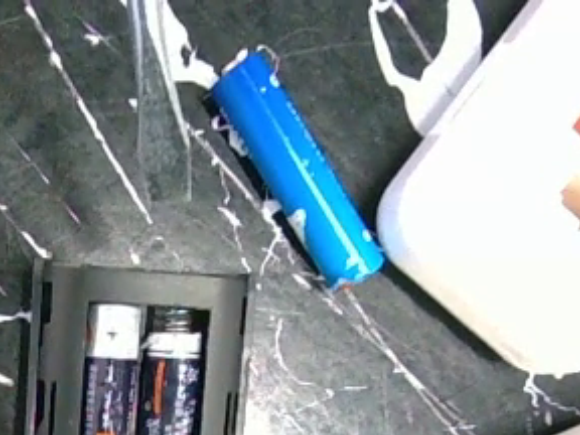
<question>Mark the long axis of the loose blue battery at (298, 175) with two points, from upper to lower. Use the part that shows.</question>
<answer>(232, 65) and (361, 280)</answer>
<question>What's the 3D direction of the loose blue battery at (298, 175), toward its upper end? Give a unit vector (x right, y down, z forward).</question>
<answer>x=-0.54, y=-0.84, z=-0.02</answer>
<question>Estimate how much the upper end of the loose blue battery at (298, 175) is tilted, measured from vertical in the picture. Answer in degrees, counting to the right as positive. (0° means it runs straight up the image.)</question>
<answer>-31</answer>
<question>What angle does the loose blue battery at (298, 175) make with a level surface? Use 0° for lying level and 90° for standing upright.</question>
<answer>2°</answer>
